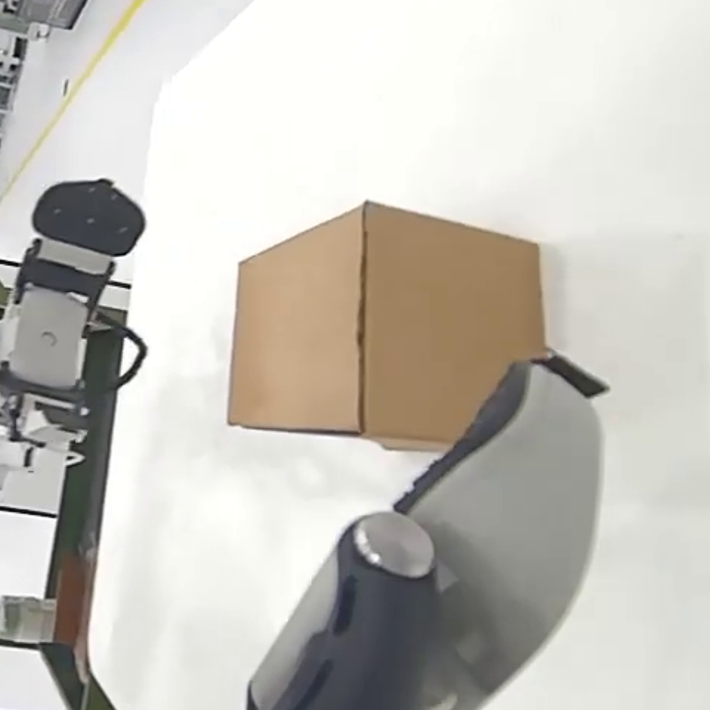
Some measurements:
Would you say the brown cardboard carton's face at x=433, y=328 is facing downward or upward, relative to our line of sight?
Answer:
Up.
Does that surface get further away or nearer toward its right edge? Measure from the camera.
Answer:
Further away.
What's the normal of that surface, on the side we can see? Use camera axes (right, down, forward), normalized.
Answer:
[0.59, -0.12, -0.79]
